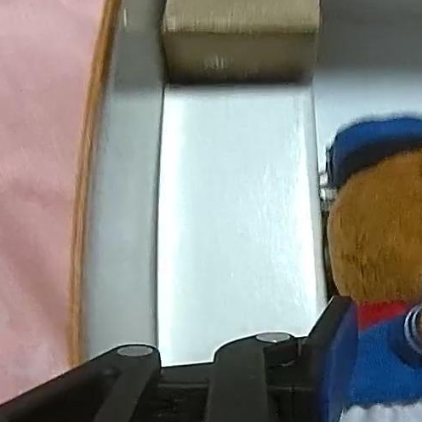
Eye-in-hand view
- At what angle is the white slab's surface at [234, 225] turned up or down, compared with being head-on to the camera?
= Up by 21 degrees.
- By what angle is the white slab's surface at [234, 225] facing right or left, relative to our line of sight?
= Left by 3 degrees.
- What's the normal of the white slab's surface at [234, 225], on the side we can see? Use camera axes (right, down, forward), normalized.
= x=-0.09, y=-0.37, z=-0.92
